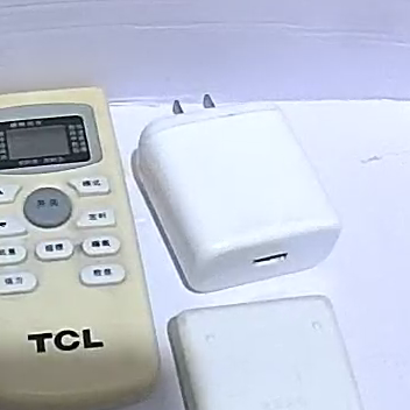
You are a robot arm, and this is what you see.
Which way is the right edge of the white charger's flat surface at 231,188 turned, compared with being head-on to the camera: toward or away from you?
away
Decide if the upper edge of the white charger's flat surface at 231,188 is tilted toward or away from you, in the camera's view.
away
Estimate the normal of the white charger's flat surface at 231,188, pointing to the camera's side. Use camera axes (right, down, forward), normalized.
(0.16, -0.54, -0.83)
